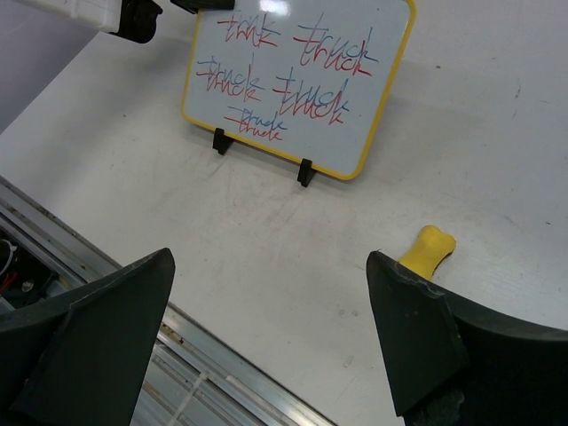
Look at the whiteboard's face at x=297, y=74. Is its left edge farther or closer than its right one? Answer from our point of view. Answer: Farther
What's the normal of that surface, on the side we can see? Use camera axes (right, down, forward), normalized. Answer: [-0.49, 0.19, -0.85]
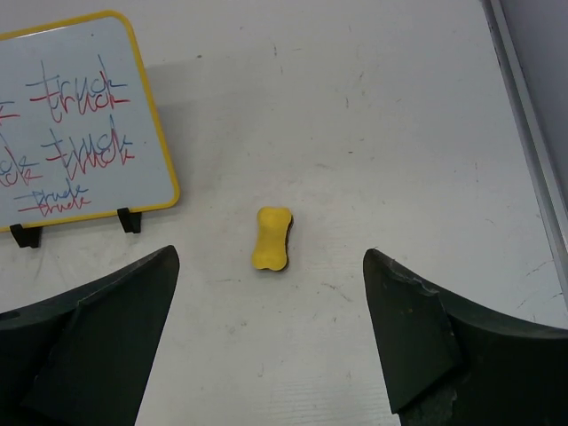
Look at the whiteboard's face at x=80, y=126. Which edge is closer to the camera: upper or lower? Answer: Upper
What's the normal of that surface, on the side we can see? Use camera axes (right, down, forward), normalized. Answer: [-0.06, 0.37, -0.93]
